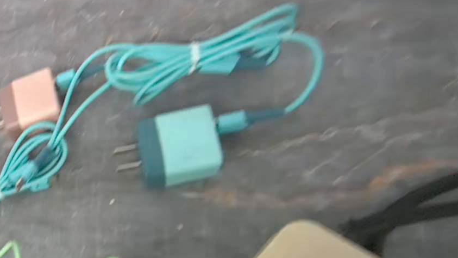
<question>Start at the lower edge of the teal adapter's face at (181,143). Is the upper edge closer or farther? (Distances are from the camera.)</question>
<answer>Farther.</answer>
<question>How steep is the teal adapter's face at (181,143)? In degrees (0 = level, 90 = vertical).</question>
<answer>3°.</answer>
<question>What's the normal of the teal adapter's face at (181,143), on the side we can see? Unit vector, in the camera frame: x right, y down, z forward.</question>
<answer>[0.17, -0.43, -0.89]</answer>
